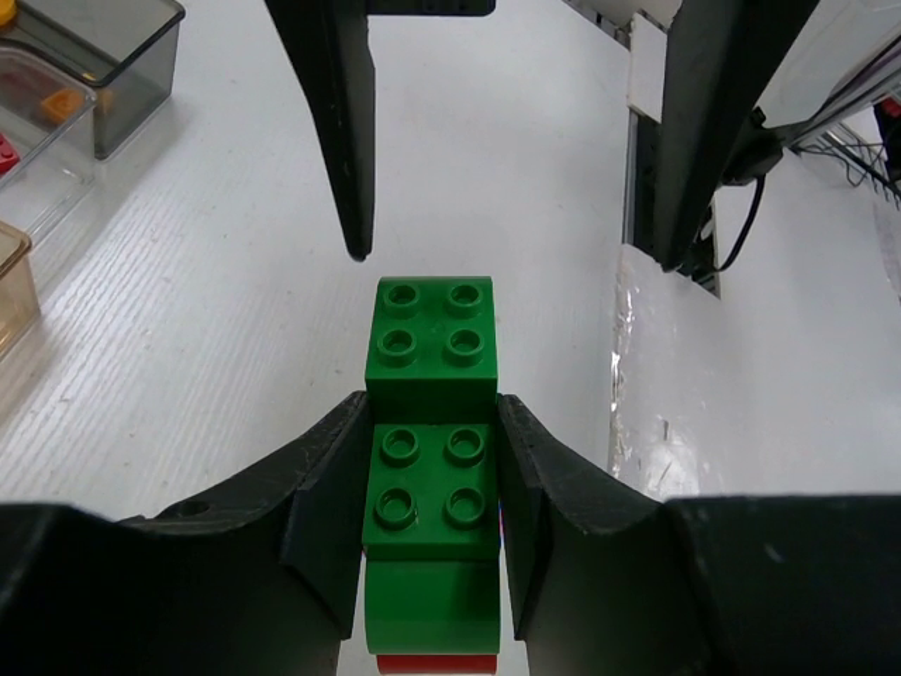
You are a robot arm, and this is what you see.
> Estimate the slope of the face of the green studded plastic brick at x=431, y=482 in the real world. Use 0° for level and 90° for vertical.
30°
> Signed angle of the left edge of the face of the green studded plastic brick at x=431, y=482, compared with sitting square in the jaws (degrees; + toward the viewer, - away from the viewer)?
2
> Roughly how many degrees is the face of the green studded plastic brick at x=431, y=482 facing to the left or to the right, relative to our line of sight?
0°
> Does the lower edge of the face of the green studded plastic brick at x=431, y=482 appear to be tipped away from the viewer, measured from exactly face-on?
Nope
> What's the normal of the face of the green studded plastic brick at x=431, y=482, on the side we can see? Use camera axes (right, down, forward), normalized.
(0.02, -0.64, -0.77)
